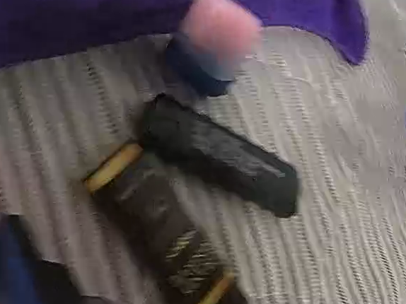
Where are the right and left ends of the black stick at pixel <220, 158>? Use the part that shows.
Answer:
<300, 205> and <137, 113>
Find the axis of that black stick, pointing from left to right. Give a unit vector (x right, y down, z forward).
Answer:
(0.80, 0.41, 0.44)
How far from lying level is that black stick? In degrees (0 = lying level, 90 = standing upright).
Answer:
1°.
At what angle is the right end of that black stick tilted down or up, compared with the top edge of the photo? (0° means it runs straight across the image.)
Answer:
Down by 29°.
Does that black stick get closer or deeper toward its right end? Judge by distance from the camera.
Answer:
Deeper.
